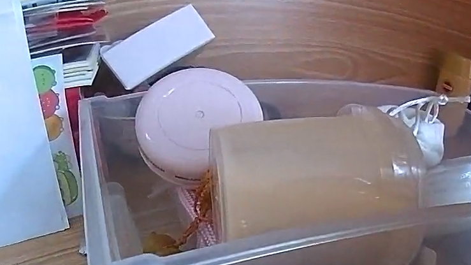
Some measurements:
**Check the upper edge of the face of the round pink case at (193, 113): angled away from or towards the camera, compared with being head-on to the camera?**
away

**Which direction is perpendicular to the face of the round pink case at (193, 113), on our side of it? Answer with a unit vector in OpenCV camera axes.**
(0.16, -0.39, -0.90)

